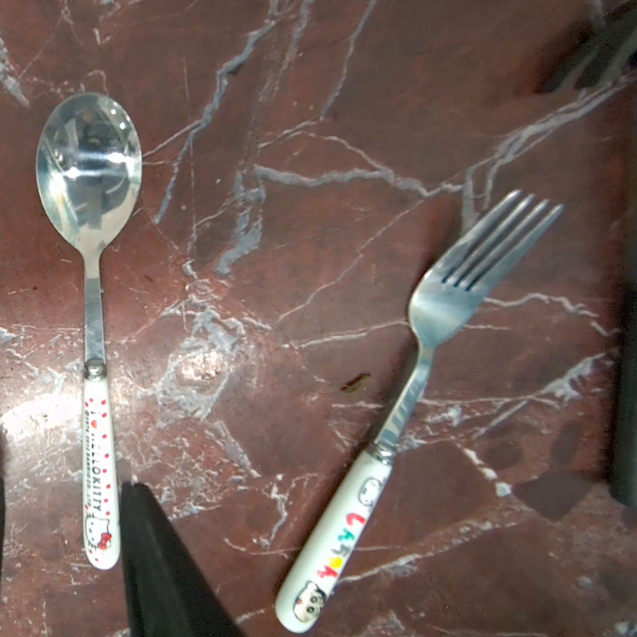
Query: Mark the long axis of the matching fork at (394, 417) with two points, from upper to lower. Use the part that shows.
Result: (502, 188) and (291, 633)
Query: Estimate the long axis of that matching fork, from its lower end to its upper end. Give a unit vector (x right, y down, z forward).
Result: x=0.38, y=-0.93, z=-0.02
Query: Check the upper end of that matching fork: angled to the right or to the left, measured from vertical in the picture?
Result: Right.
